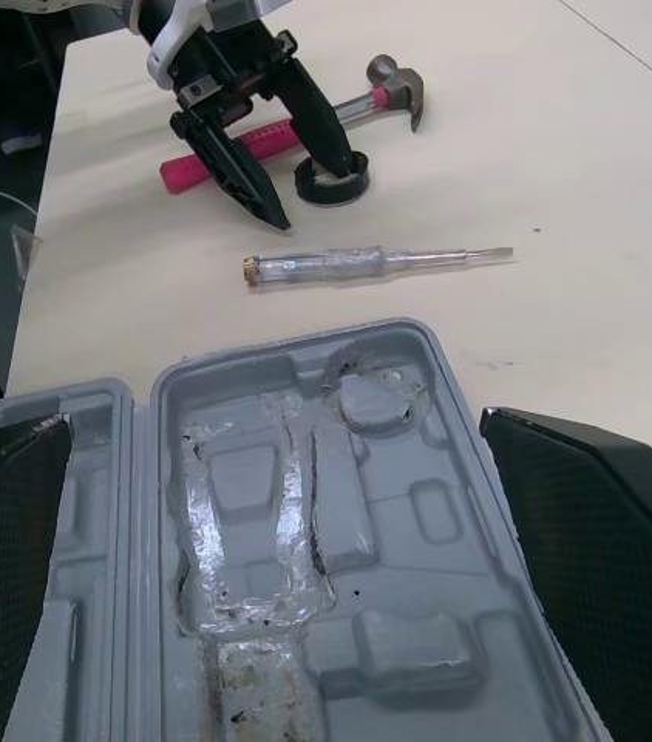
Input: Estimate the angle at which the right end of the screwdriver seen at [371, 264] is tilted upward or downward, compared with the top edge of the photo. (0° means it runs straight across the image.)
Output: Upward by 4 deg.
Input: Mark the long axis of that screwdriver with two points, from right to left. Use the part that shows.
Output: [512, 254] and [243, 273]
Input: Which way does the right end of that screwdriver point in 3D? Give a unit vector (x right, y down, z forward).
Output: (1.00, -0.05, 0.00)
